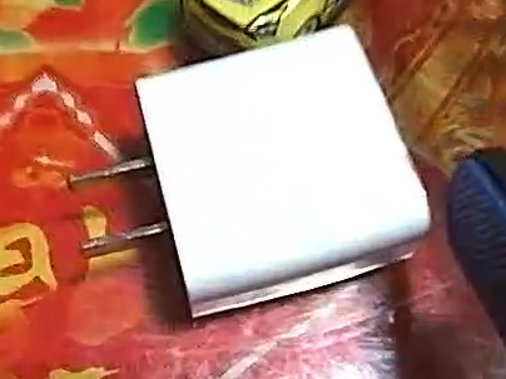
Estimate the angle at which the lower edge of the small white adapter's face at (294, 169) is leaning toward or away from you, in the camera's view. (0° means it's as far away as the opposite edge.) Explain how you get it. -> Normal (right, down, forward): [0.04, -0.35, -0.94]
Result: 22° toward
